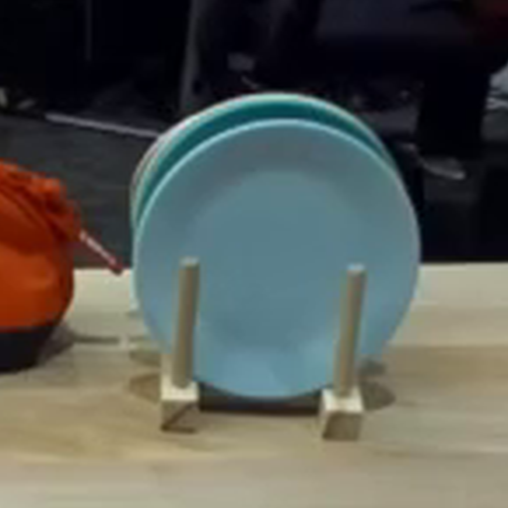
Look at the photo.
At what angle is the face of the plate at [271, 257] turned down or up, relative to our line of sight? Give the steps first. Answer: Normal (right, down, forward): (0.08, 0.28, -0.96)
Result: 16 degrees down.
